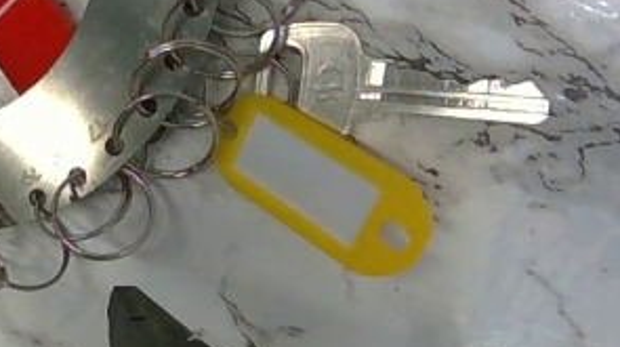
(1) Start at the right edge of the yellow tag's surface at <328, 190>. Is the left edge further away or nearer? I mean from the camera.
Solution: further away
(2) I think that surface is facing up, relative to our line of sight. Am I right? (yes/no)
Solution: no
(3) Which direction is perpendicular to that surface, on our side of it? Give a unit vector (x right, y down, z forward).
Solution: x=-0.47, y=0.12, z=-0.87
